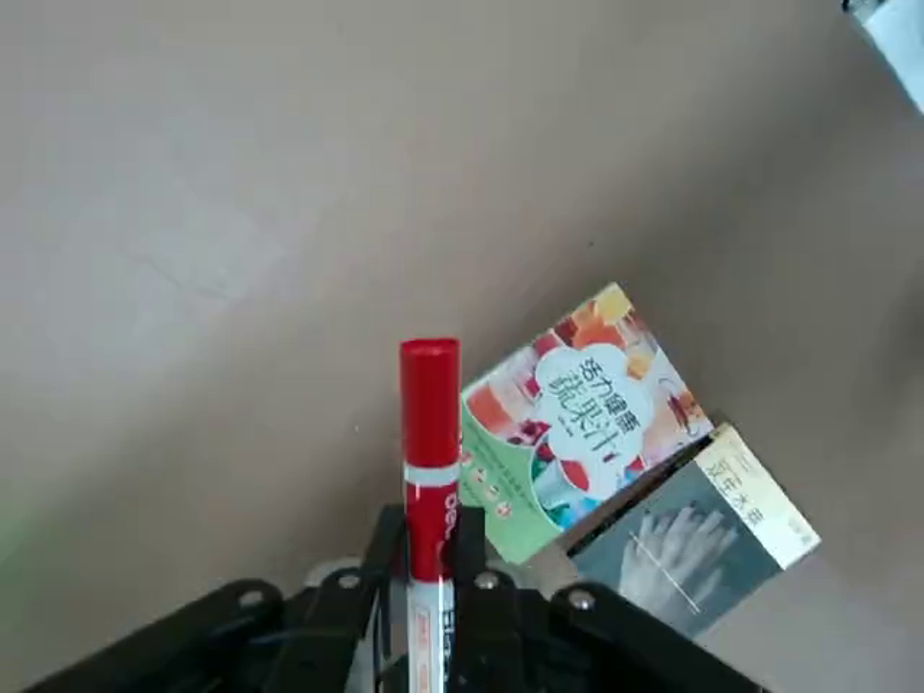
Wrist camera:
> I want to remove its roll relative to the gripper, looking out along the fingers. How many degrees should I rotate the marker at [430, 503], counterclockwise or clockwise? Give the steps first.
Ends: lower [428, 692]; upper [431, 338]
Axis, upper to lower (right, down, forward): x=-0.02, y=0.97, z=0.24
Fingers: x=0.02, y=-0.11, z=0.99
Result: turn it 2 deg counterclockwise
